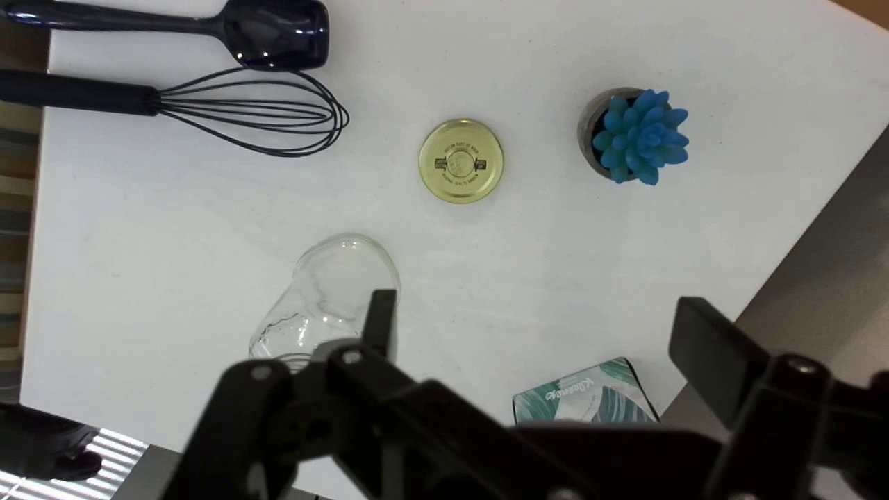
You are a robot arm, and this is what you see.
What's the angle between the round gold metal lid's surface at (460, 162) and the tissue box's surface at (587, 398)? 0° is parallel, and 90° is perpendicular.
85 degrees

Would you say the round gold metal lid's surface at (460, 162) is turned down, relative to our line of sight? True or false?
True

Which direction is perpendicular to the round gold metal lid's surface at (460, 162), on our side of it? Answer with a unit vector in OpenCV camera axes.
[-0.01, 0.35, -0.94]

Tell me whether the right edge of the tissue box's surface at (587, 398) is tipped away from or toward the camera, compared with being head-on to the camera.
Toward

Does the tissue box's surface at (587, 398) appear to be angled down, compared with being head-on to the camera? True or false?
False

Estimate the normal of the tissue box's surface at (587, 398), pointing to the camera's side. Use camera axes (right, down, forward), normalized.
[-0.45, -0.81, -0.38]

